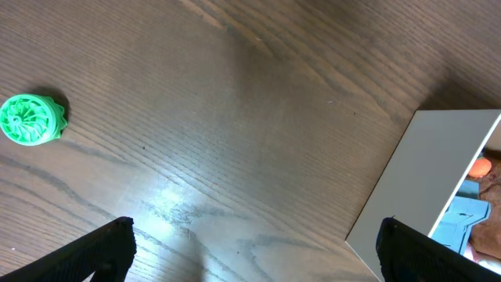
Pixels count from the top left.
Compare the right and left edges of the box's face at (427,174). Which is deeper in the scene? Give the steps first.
Normal (right, down, forward): [-0.89, -0.45, -0.08]
Result: left
